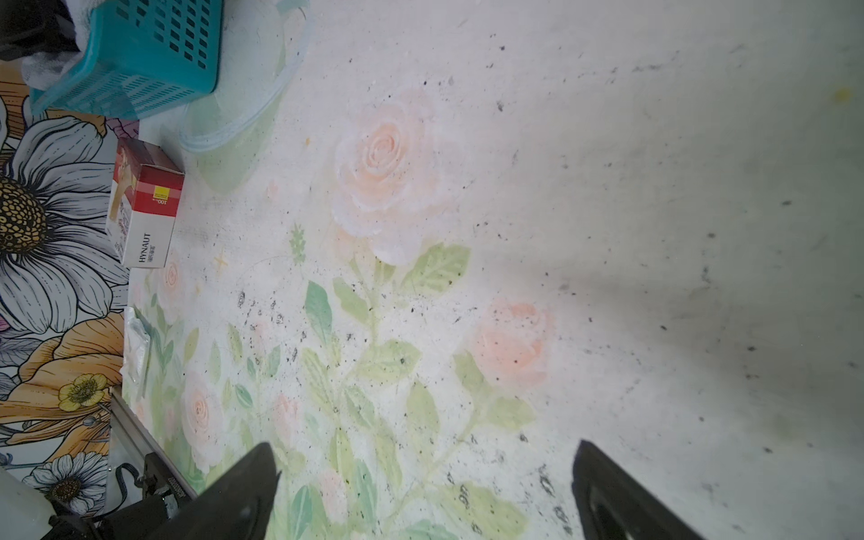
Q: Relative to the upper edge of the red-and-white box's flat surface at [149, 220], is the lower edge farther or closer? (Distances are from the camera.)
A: farther
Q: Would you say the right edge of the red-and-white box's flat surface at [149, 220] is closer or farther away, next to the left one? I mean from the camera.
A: farther away
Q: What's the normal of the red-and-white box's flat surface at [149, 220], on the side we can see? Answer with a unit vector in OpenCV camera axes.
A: x=0.73, y=0.48, z=-0.48
